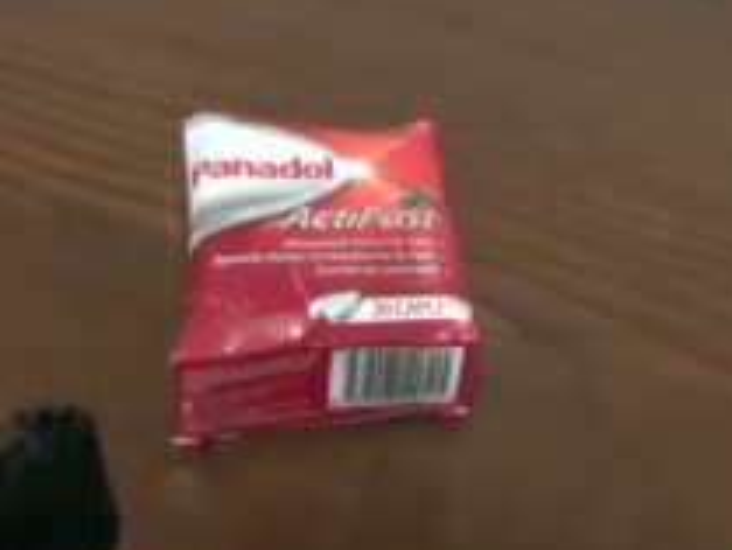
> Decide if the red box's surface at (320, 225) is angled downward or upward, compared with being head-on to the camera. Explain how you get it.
Normal (right, down, forward): [0.10, -0.69, -0.72]
Result: Up
